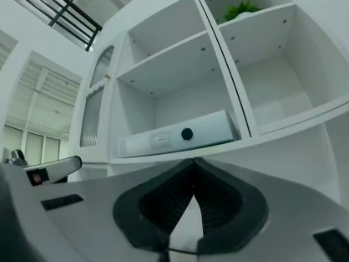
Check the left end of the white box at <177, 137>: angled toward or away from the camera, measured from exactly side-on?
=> Away
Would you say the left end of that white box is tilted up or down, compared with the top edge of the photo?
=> Down
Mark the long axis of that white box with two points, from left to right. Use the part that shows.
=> <115, 147> and <236, 124>
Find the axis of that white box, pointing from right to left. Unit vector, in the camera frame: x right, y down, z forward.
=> x=-0.85, y=0.19, z=0.49
